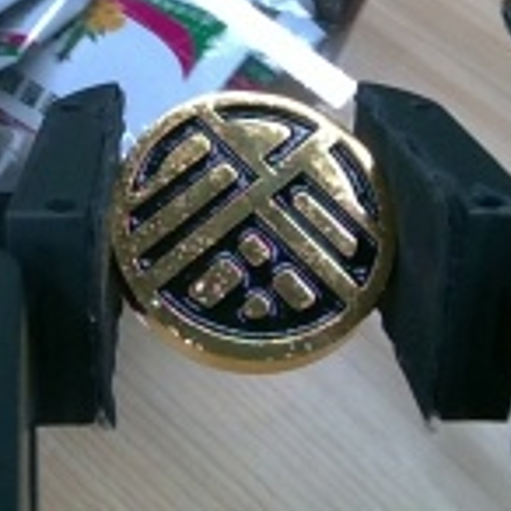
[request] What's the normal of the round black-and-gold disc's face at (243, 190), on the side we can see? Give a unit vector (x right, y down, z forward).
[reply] x=0.09, y=-0.37, z=-0.92
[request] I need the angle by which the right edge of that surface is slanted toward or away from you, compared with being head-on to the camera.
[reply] 5° away
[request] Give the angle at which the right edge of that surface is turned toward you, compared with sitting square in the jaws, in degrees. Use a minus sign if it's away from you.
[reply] 0
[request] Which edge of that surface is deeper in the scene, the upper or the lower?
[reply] upper
